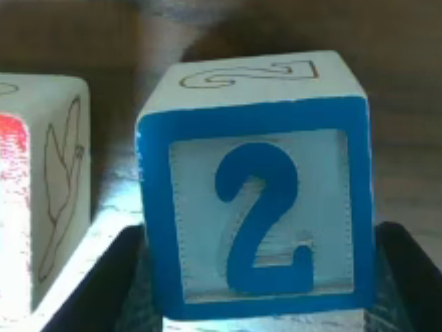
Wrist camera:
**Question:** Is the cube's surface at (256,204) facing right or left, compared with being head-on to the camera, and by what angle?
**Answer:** 1 degree left

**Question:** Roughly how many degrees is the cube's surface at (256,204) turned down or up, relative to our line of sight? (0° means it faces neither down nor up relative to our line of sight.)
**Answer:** 21 degrees down

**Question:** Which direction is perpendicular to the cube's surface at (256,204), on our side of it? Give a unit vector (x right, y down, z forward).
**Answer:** x=-0.07, y=0.30, z=-0.95

